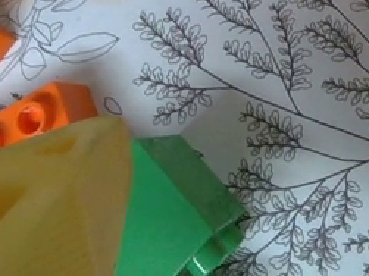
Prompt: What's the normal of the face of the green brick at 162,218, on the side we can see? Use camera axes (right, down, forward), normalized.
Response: [-0.32, 0.01, -0.95]

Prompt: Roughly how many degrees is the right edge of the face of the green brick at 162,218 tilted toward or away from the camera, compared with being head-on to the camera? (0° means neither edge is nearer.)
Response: 20 degrees toward the camera

